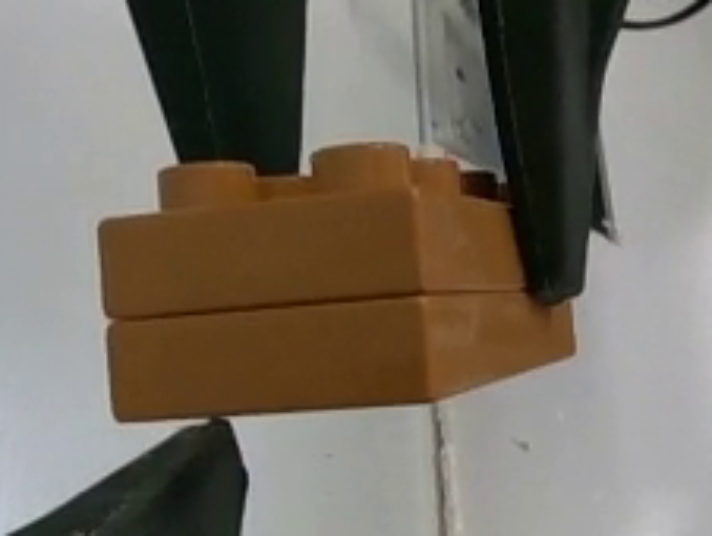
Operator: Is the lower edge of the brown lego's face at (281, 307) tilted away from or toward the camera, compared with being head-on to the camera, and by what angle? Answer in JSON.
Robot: {"direction": "away", "degrees": 2}
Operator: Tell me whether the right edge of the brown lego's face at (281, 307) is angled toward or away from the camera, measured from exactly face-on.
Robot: toward
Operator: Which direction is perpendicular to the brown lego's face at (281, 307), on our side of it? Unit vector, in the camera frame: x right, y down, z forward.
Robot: [-0.34, 0.00, -0.94]
